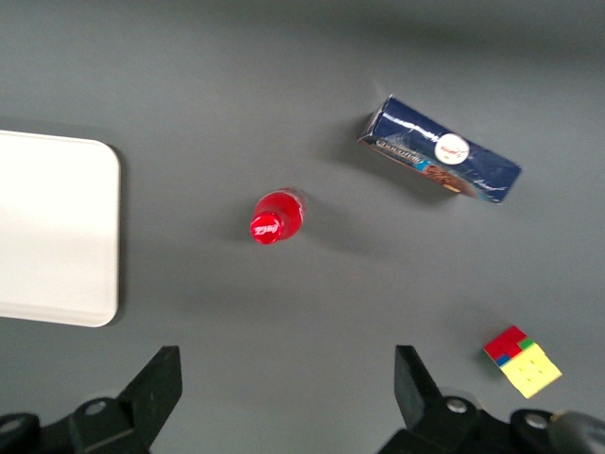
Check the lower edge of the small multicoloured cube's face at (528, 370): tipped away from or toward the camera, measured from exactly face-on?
away
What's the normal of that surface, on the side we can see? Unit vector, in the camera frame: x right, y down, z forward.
[-0.10, 0.14, -0.99]
